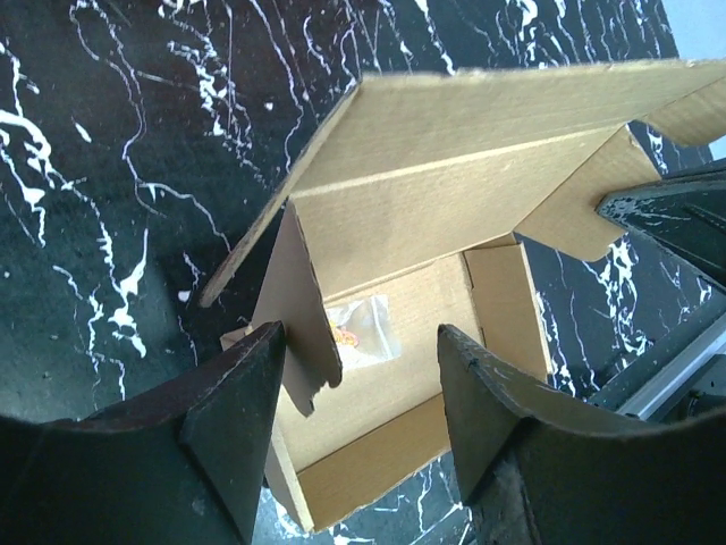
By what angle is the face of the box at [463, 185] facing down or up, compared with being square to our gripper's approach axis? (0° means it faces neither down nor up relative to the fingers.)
Down by 24 deg.

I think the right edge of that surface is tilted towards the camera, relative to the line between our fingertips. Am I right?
Nope.

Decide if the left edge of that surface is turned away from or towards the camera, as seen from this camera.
Towards the camera.

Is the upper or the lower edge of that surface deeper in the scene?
The lower edge.

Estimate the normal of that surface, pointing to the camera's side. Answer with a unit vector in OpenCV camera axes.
x=0.42, y=0.87, z=-0.26

